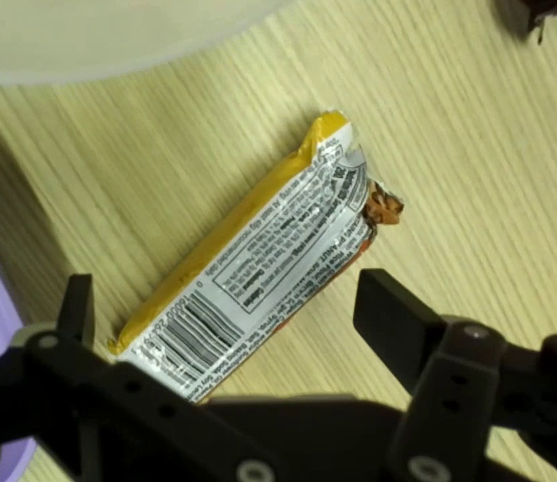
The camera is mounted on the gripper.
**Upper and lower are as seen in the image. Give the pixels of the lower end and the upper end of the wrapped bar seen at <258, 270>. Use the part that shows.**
<144, 389> and <381, 142>

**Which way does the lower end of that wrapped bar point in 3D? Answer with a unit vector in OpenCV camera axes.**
[-0.67, 0.74, -0.06]

